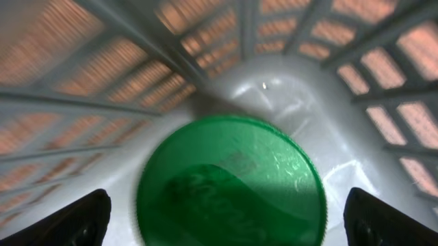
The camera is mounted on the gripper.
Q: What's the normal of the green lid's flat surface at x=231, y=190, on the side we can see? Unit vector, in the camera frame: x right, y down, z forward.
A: [-0.11, 0.01, -0.99]
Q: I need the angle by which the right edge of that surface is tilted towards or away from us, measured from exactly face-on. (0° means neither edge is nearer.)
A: 3 degrees towards us
